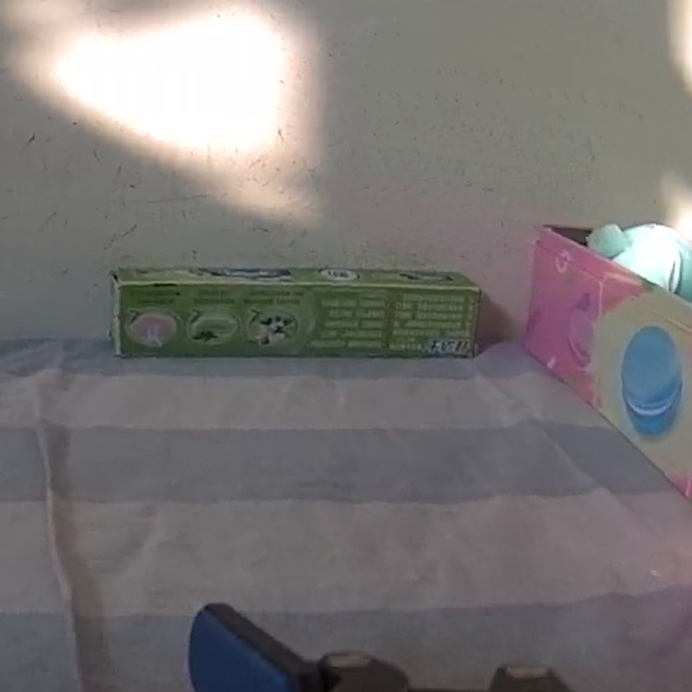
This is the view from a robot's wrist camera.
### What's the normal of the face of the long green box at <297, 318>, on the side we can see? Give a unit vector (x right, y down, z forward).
[0.31, 0.32, -0.90]

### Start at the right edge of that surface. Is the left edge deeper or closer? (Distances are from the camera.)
Closer

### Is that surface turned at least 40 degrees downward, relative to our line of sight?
Nope

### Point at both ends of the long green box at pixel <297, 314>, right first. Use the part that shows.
<482, 318> and <109, 315>

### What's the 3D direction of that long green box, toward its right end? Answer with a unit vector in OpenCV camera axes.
[0.95, 0.00, 0.32]

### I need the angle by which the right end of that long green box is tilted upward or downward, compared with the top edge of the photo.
0 degrees

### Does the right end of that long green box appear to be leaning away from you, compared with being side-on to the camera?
Yep

